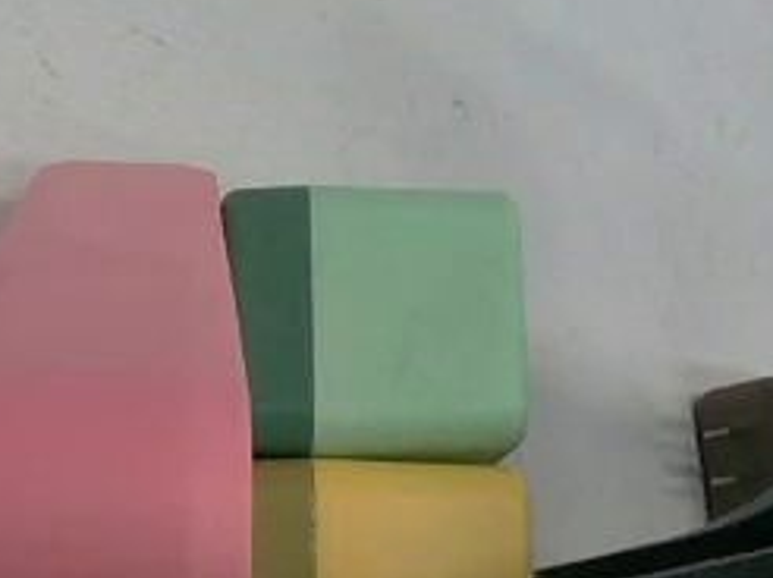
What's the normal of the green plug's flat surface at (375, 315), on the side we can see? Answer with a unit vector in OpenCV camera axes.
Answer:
[0.24, -0.35, -0.91]
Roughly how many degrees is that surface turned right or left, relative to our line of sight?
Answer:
right by 14 degrees
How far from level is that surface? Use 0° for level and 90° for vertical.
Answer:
32 degrees
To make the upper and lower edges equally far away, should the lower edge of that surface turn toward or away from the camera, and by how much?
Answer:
turn it away from the camera by 20 degrees
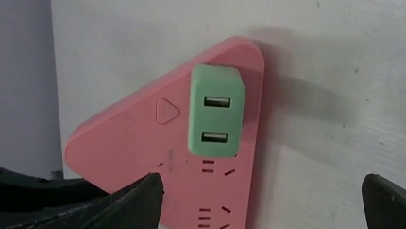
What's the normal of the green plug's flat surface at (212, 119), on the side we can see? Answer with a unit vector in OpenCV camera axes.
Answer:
[0.01, 0.28, -0.96]
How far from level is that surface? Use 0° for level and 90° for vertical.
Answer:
55 degrees
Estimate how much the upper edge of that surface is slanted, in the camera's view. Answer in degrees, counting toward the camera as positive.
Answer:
17
